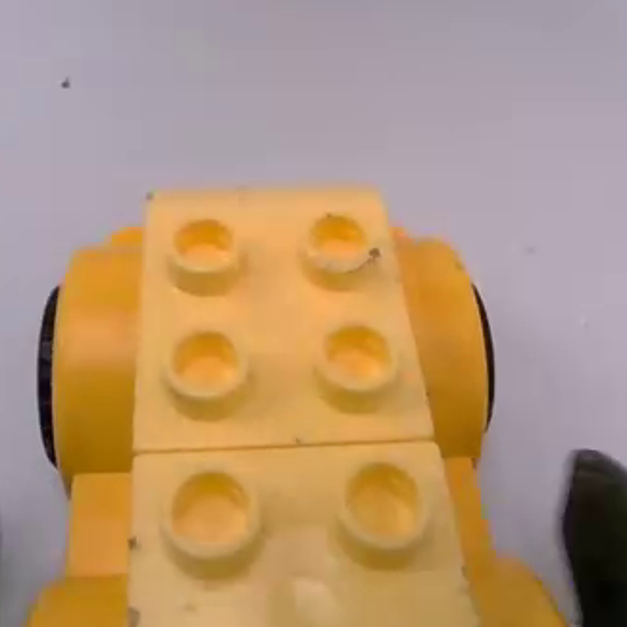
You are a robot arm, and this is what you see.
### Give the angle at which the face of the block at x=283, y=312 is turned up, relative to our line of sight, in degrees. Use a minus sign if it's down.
34

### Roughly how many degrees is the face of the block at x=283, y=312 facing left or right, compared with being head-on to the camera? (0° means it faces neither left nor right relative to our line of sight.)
Right by 2 degrees

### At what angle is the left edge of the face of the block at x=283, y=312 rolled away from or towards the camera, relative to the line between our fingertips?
Towards by 2 degrees

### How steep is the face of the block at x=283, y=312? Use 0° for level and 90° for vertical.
1 degree

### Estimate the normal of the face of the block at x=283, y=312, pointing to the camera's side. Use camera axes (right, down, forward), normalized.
(0.06, -0.55, -0.83)

